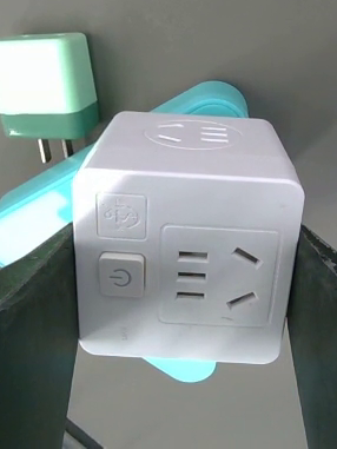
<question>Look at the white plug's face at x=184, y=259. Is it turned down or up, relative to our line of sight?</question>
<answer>down</answer>
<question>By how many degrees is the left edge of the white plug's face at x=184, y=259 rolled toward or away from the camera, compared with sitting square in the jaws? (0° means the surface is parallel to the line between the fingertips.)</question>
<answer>away from the camera by 1 degree</answer>
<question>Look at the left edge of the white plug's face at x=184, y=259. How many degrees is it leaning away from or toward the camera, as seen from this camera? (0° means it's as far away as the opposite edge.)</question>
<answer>away from the camera by 2 degrees</answer>
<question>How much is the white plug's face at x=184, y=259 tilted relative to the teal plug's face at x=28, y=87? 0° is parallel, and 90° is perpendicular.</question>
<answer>14 degrees</answer>
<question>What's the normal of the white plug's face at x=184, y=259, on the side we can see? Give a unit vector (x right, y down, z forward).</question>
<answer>[-0.06, 0.41, -0.91]</answer>
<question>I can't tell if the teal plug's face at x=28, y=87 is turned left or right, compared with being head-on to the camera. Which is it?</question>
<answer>left</answer>
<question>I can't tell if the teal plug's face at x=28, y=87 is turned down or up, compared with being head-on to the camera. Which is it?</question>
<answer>down</answer>
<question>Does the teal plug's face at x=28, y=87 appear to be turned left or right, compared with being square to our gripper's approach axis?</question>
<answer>left</answer>
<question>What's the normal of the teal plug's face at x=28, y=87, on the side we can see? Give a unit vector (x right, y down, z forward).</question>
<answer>[-0.30, 0.44, -0.85]</answer>
